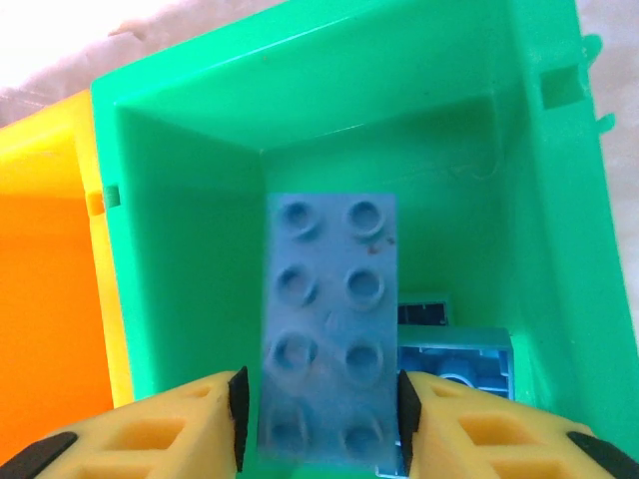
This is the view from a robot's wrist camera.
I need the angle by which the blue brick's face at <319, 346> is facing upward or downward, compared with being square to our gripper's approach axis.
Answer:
37 degrees up
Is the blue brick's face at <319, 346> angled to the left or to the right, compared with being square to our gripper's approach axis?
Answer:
left
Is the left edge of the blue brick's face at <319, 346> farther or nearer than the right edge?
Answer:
farther
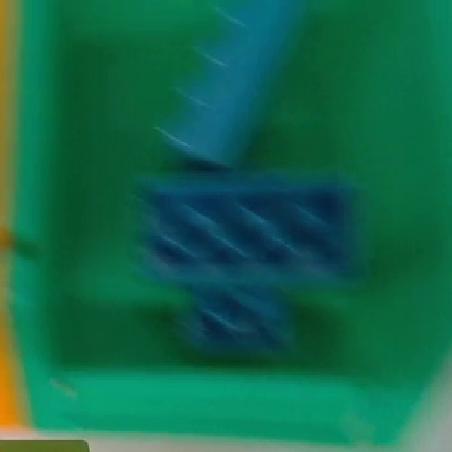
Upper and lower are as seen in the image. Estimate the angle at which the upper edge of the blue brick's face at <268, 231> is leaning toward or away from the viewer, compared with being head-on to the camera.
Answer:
16 degrees away
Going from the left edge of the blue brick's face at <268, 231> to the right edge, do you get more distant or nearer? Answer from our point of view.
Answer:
more distant
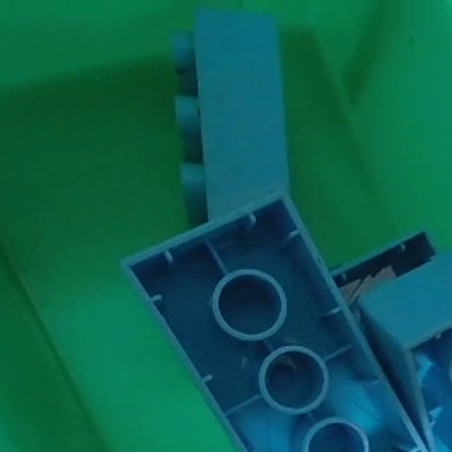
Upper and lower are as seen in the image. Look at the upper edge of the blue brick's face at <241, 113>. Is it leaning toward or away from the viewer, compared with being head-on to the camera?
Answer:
away
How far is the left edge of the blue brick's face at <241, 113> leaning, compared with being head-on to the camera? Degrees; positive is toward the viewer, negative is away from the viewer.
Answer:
6
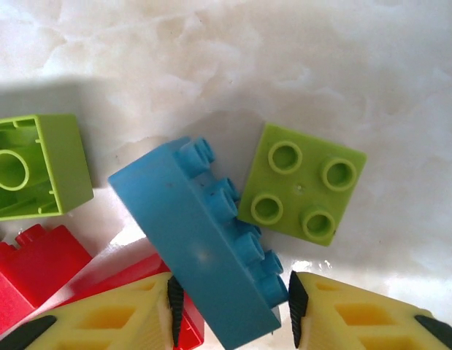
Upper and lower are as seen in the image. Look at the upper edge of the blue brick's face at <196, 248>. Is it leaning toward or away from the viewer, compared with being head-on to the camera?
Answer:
toward
